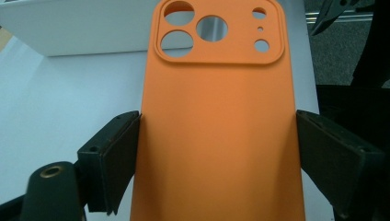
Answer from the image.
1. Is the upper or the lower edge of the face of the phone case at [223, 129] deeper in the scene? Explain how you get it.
Normal (right, down, forward): (-0.03, -0.27, -0.96)
Result: the upper edge
